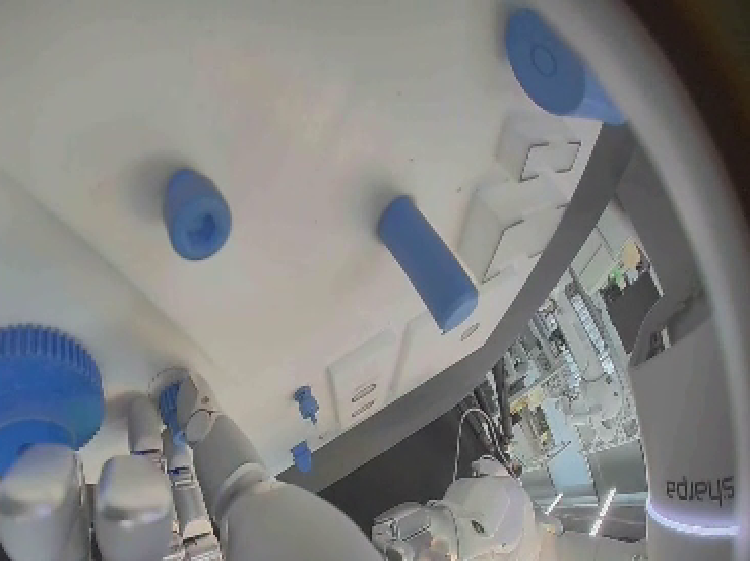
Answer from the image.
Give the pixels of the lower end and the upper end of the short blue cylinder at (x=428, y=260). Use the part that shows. (x=467, y=317) and (x=384, y=209)
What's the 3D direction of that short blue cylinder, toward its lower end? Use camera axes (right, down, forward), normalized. [0.59, 0.67, -0.45]
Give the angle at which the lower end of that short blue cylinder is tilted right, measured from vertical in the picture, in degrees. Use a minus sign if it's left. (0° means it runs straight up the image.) 37
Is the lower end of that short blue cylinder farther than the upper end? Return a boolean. False
